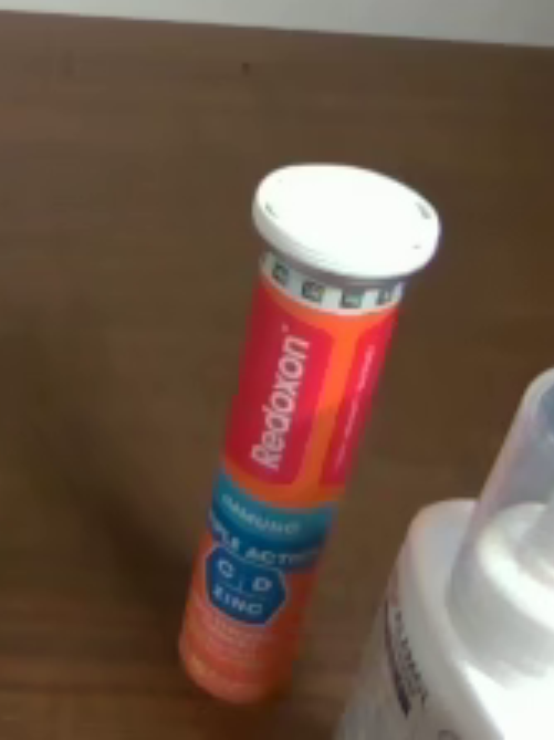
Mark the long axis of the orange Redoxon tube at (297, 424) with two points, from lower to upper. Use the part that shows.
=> (217, 697) and (370, 170)
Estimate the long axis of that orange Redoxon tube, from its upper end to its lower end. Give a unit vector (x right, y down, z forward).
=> [-0.21, 0.73, 0.65]
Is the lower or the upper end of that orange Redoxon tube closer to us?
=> Upper
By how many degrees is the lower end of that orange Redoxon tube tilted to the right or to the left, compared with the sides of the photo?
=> Left by 16°
